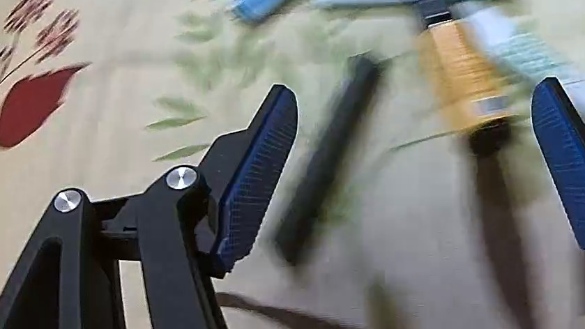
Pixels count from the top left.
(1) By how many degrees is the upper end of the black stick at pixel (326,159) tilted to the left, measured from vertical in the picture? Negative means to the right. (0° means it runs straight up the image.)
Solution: -25
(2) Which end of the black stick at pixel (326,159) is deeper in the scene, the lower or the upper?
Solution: The upper end.
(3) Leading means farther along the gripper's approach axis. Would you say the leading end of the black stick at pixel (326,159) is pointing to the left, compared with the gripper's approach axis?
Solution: Nope.
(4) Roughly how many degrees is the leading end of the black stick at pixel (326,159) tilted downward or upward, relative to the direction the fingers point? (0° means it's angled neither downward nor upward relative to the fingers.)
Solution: 30 degrees upward.
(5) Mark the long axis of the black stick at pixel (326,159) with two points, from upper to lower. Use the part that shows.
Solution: (373,57) and (280,260)
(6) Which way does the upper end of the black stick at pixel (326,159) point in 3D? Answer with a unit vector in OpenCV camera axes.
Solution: (0.44, -0.87, 0.22)
